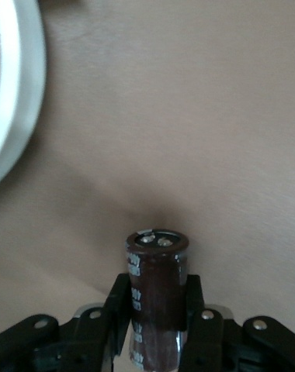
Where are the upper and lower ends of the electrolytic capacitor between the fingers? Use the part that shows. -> x=159, y=229 and x=158, y=371
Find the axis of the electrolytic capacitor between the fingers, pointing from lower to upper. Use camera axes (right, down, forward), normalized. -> x=0.01, y=-0.99, z=-0.15
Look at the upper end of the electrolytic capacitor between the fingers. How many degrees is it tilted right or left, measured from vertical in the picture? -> 1 degree right.
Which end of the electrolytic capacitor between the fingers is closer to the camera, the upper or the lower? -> The upper end.
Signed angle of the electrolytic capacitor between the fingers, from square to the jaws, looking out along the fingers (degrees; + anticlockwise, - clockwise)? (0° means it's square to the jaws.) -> -2
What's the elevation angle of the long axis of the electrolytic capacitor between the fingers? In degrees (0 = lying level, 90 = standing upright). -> 3 degrees.
